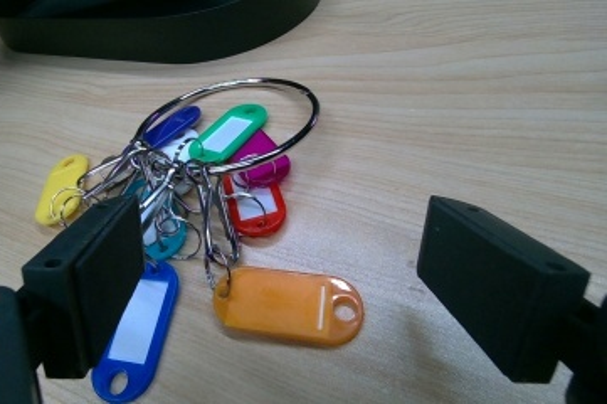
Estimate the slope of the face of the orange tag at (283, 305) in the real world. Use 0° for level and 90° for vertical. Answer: 4°
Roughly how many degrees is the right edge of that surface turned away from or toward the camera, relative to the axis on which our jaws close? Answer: 10° toward the camera
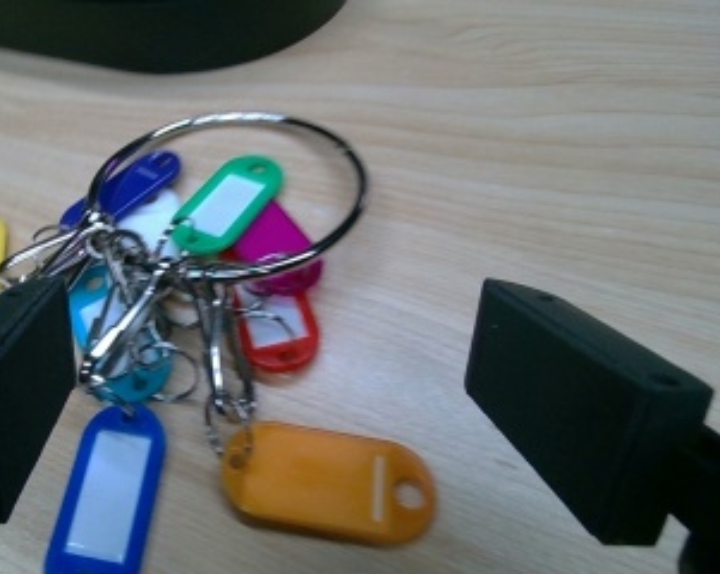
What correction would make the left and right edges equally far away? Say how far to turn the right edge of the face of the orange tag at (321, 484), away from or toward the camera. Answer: turn it 5° toward the camera
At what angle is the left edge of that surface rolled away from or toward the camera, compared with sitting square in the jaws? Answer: 4° away from the camera
